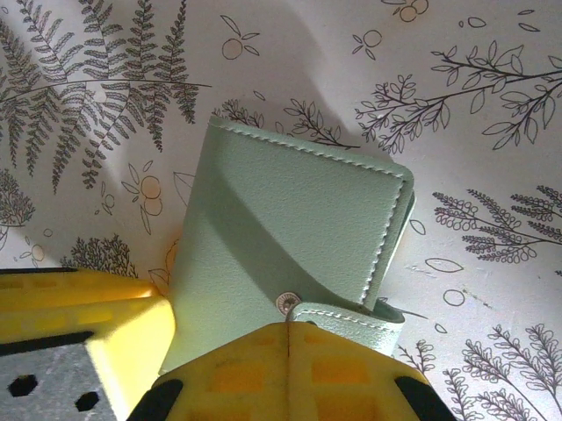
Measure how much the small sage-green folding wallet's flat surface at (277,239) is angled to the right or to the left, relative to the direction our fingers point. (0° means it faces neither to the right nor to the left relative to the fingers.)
20° to the left.
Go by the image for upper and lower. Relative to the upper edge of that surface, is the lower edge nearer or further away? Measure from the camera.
Further away.
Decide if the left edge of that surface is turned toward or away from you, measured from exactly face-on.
Away from me.
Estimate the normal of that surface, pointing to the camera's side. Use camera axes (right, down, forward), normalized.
x=-0.33, y=0.09, z=-0.94
